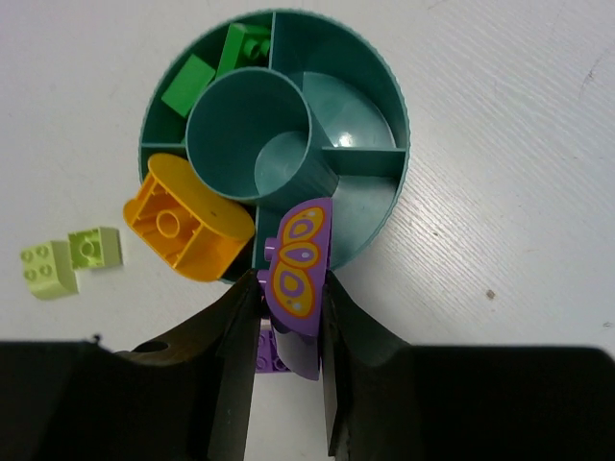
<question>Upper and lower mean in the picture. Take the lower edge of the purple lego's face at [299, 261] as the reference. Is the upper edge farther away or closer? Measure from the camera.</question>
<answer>farther away</answer>
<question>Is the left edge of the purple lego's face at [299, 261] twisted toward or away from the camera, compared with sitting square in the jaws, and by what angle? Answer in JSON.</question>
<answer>{"direction": "away", "degrees": 3}</answer>
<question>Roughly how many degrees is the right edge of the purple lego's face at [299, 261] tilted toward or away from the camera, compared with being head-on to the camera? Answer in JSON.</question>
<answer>{"direction": "toward", "degrees": 5}</answer>
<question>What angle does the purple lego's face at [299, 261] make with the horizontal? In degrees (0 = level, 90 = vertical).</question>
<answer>29°</answer>
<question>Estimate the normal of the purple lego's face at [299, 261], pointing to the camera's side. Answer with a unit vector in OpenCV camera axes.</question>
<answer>(-0.05, -0.51, -0.86)</answer>
